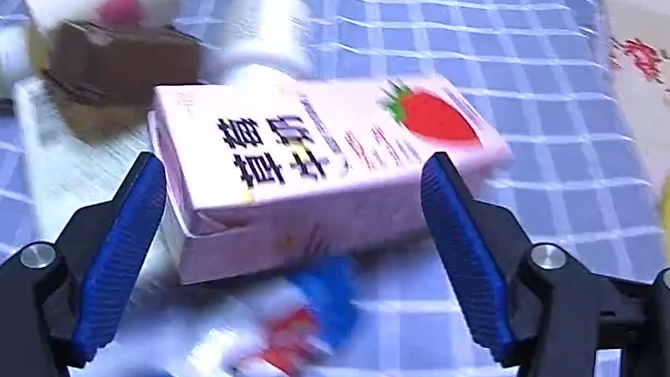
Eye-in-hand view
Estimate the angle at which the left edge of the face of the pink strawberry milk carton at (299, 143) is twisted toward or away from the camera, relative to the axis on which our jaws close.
15° toward
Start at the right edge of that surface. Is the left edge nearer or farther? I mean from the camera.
nearer
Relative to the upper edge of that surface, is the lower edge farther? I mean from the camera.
no
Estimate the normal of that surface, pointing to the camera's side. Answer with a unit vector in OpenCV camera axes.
[0.33, -0.58, -0.75]
